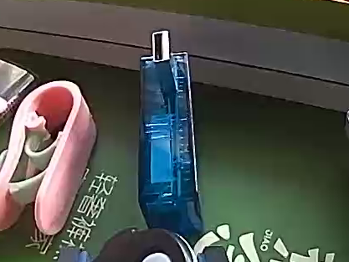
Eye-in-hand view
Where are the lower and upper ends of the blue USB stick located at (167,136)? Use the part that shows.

(170,241) and (164,31)

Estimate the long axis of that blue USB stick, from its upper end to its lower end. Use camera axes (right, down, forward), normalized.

[0.03, 0.91, -0.42]

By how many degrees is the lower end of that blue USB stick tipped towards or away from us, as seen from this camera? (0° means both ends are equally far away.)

25° towards

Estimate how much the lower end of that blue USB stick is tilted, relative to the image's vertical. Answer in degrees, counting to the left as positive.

-2

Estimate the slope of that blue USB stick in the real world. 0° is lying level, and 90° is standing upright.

14°

